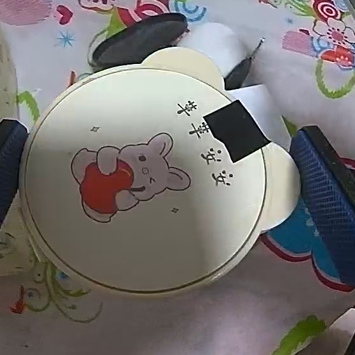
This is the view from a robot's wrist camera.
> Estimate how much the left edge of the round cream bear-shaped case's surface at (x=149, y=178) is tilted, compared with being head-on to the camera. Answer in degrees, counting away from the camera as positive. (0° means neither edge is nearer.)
0
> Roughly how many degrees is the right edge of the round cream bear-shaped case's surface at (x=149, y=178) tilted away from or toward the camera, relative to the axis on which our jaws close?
0°.
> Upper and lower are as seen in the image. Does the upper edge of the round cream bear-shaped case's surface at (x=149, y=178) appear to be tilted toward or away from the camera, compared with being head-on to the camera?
Away from the camera.
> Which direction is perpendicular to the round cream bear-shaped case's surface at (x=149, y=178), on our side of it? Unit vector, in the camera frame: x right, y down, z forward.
x=0.06, y=-0.24, z=-0.97
